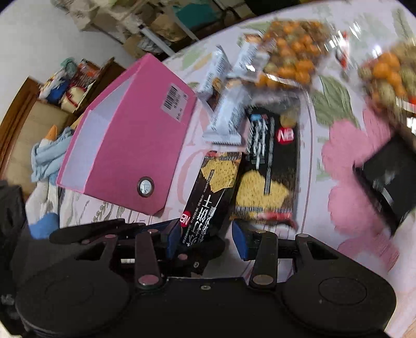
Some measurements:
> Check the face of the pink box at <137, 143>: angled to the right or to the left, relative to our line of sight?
To the right.
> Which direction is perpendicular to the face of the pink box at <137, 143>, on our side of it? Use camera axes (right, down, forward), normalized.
x=0.78, y=0.00, z=-0.63
